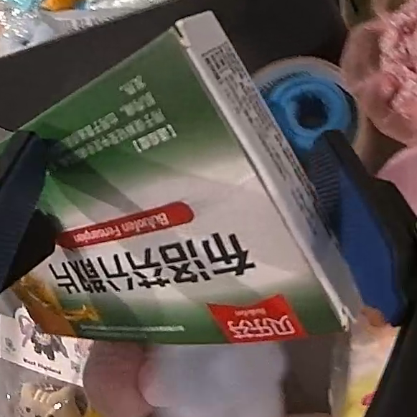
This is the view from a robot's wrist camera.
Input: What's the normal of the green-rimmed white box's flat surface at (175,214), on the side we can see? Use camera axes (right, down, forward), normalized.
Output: x=-0.43, y=0.47, z=-0.77
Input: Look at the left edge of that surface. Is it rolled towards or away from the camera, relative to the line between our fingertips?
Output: away
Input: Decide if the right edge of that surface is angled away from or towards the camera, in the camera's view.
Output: towards
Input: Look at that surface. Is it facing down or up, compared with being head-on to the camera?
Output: down
